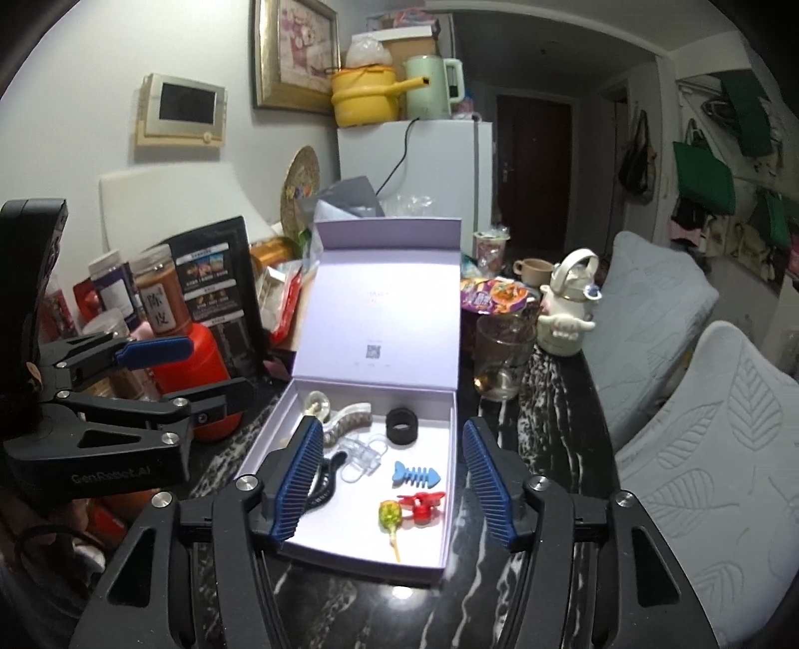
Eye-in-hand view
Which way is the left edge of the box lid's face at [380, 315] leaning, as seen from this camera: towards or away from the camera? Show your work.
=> Normal (right, down, forward): x=-0.11, y=-0.43, z=-0.90
Result: away
